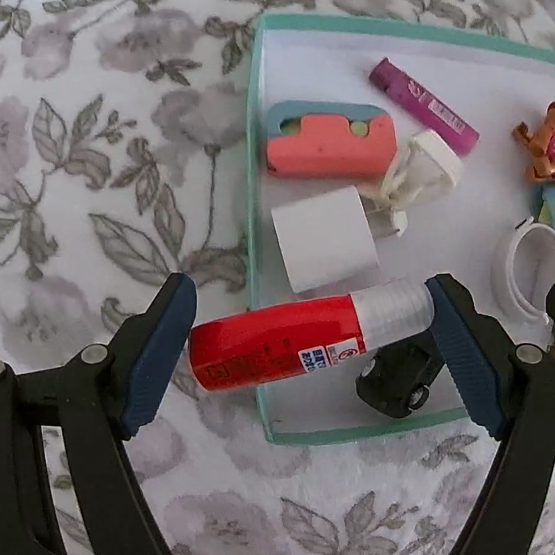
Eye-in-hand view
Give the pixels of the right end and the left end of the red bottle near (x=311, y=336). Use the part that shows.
(x=431, y=300) and (x=189, y=360)

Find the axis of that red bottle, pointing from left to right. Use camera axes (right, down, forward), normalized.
x=0.97, y=-0.23, z=0.01

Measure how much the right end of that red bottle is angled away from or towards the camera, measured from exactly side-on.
Away by 3 degrees.

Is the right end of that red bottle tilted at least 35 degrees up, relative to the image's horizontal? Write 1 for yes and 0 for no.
0

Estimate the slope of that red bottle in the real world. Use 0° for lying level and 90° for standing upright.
2 degrees.

